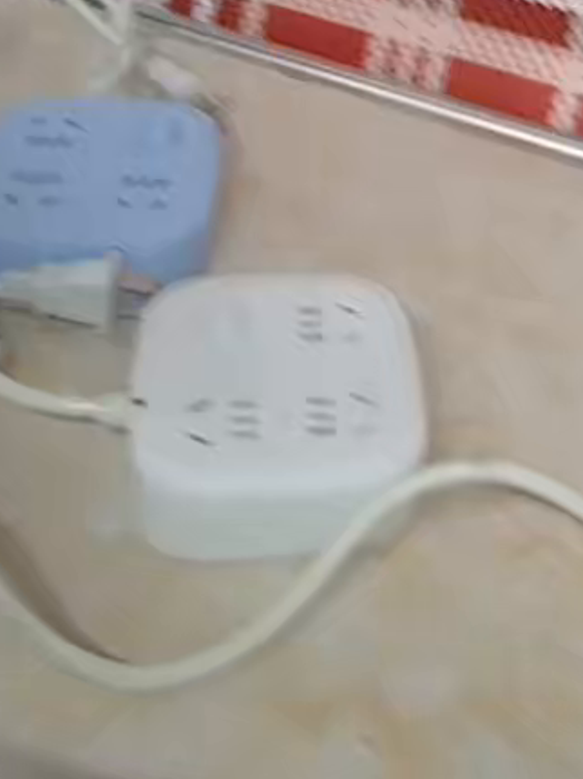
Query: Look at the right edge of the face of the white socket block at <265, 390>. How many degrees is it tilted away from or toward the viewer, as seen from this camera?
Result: away by 4 degrees
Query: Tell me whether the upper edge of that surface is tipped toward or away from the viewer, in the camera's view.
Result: away
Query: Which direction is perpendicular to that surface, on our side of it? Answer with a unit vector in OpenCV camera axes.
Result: x=0.05, y=-0.72, z=-0.69
